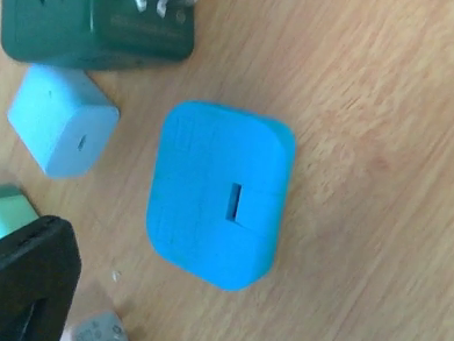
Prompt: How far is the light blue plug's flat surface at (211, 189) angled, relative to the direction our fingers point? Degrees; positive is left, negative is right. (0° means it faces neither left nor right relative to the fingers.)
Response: 31

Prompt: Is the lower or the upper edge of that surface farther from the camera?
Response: the lower edge

